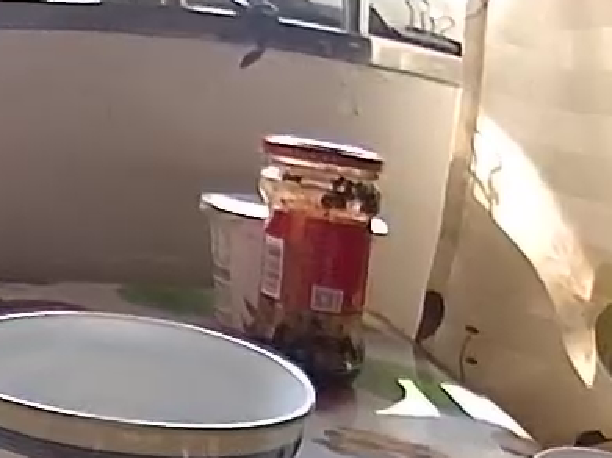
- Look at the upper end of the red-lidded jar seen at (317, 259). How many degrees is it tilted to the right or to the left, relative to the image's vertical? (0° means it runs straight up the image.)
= Right by 3°.
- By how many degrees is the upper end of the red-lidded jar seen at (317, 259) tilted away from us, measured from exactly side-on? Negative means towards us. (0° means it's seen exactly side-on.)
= -8
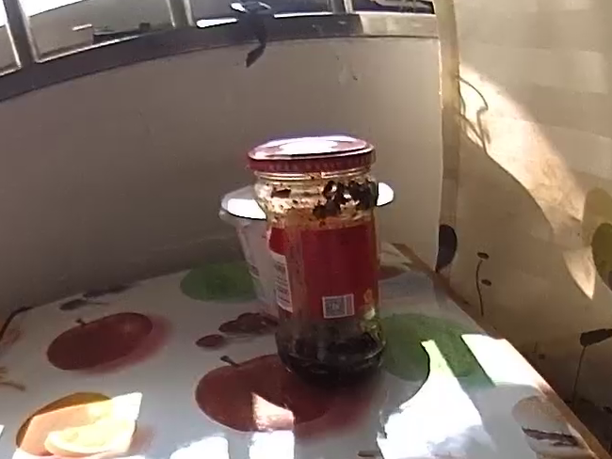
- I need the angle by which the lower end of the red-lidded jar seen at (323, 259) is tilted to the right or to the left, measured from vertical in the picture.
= Right by 4°.
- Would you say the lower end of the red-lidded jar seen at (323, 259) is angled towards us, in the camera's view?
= No.
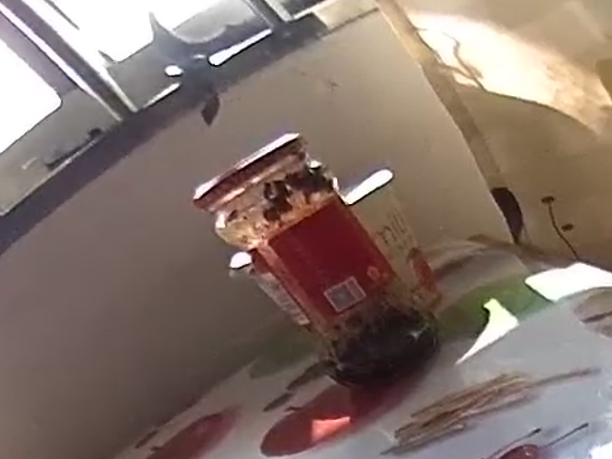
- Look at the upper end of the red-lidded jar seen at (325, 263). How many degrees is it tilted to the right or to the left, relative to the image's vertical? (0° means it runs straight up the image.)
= Left by 39°.
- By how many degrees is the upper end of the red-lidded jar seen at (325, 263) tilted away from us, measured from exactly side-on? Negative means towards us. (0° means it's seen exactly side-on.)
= -7
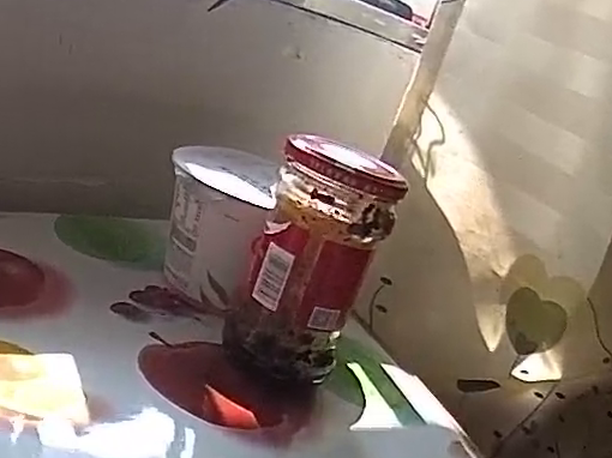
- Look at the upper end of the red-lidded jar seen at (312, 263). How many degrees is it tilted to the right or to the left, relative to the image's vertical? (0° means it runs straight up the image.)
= Right by 22°.
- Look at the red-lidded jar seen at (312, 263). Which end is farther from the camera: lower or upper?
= Lower.
